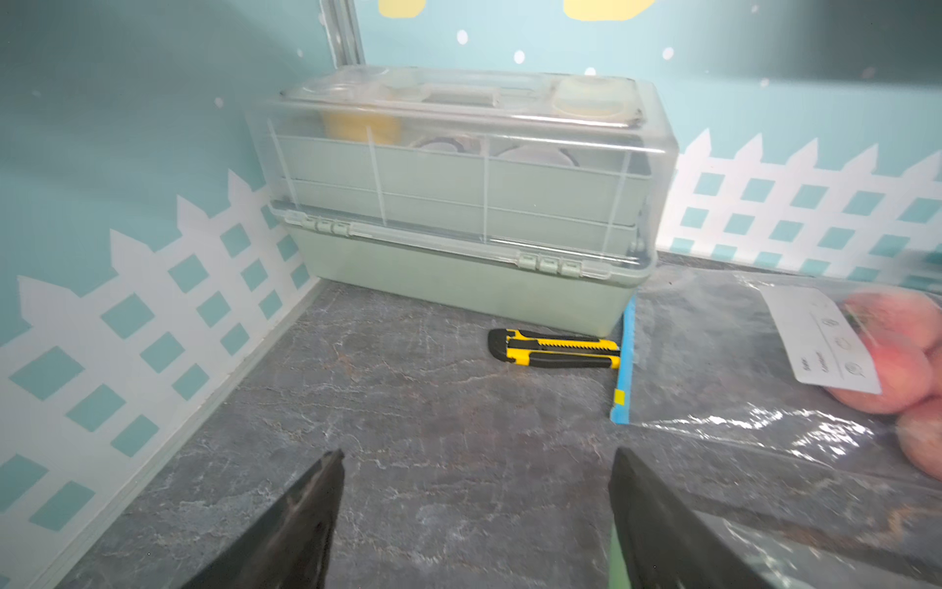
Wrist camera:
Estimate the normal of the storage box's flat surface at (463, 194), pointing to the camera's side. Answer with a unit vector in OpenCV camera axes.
(-0.28, 0.52, -0.80)

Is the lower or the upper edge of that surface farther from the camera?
Lower

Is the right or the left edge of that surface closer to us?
Right

